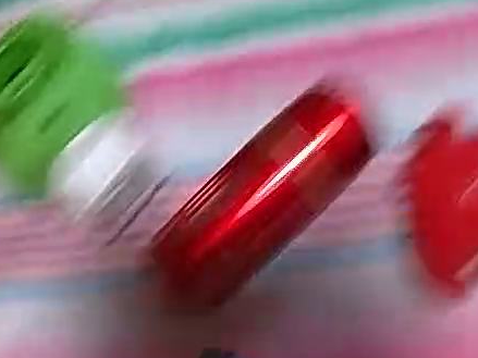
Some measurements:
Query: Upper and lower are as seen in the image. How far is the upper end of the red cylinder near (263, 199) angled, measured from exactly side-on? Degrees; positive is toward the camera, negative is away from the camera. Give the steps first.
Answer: Ends: upper (355, 104); lower (174, 295)
Axis, lower to upper (right, down, forward): [0.70, -0.71, 0.04]
Result: -3
